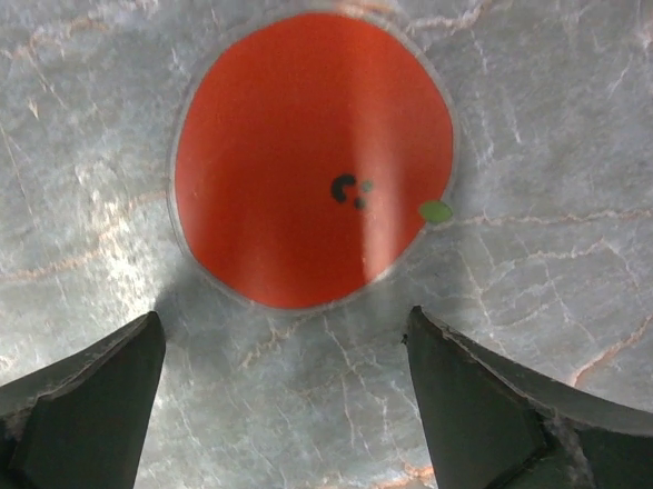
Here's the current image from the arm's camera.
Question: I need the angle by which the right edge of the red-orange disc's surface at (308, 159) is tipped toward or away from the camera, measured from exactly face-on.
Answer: Away by 2°.

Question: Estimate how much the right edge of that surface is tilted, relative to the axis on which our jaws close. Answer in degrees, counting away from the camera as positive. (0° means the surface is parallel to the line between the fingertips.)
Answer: -1

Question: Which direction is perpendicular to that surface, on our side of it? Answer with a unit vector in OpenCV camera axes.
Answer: [0.06, 0.21, -0.97]

